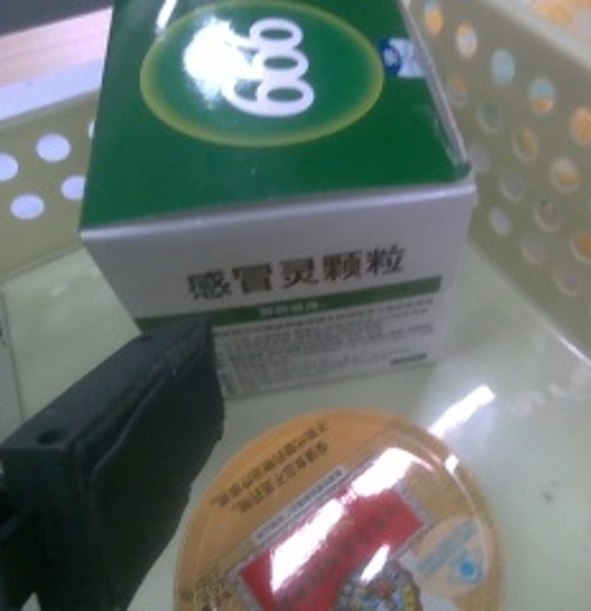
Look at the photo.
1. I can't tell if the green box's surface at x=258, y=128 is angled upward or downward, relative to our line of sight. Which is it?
up
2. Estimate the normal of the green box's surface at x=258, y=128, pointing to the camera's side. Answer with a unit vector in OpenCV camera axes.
x=-0.08, y=-0.53, z=-0.84
